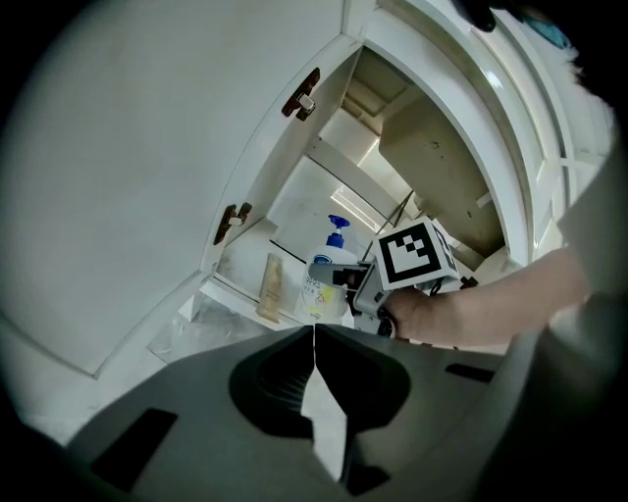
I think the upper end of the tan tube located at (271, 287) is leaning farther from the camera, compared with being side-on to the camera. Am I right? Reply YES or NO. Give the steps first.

Ends: upper (276, 254); lower (267, 321)
Axis, lower to upper (right, down, forward): (-0.14, -0.48, 0.87)
Result: YES

